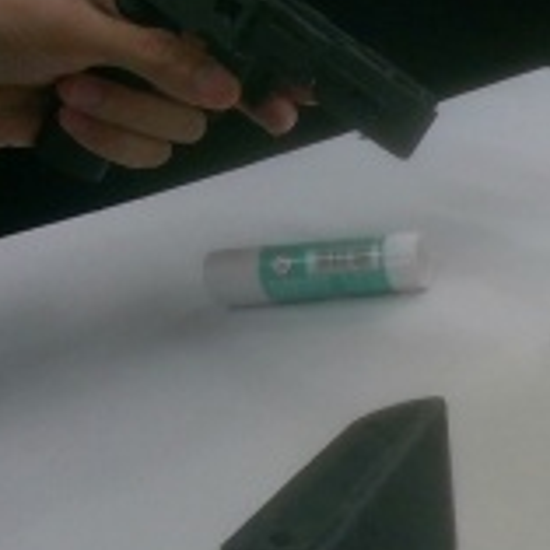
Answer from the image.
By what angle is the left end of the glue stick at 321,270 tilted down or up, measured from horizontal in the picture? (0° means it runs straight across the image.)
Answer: down by 5 degrees
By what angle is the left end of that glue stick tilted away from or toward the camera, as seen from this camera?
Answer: away by 23 degrees
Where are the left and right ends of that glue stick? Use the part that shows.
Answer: 204,280 and 428,261
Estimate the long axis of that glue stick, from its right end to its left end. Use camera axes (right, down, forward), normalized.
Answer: x=-0.89, y=0.11, z=0.44
